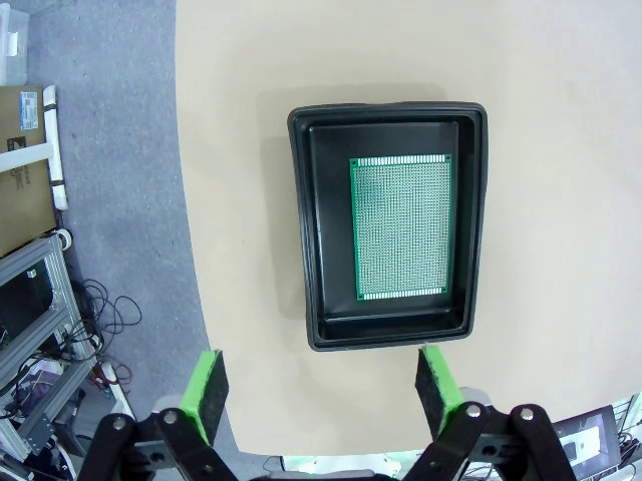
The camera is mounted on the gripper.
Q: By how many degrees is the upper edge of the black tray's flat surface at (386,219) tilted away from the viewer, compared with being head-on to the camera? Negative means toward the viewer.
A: -17
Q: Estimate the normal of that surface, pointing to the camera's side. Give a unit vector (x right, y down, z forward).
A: [-0.01, 0.34, -0.94]
